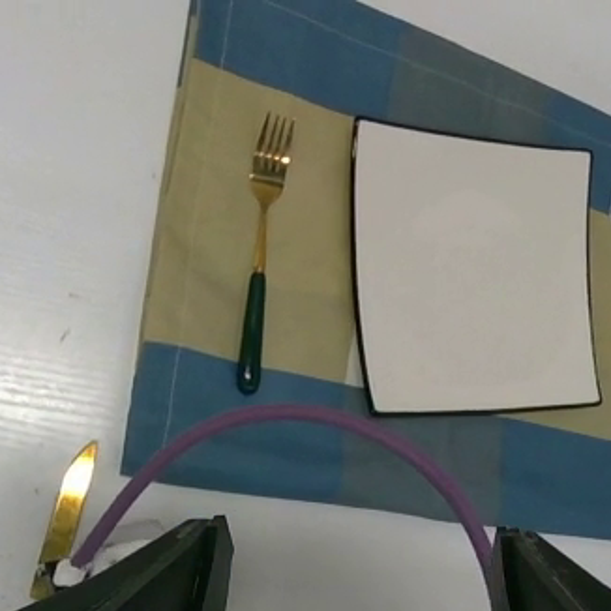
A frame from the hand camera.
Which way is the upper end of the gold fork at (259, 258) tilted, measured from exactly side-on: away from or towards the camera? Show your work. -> Ends: upper (274, 114); lower (245, 393)
Axis, lower to upper (right, down, forward): x=0.11, y=-0.97, z=0.23
Result: Away from the camera.
